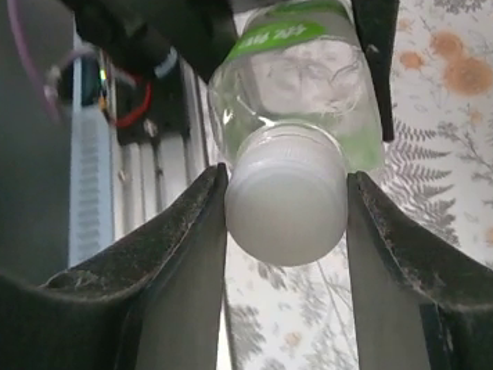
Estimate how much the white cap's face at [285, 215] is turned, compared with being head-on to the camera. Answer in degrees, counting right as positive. 0
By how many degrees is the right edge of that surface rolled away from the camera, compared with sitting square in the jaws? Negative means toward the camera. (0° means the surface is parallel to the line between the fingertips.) 1
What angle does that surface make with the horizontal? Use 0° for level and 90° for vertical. 54°
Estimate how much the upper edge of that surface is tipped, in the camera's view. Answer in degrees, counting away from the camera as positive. -32
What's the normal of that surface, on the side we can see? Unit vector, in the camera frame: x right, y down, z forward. x=-0.07, y=0.49, z=-0.87
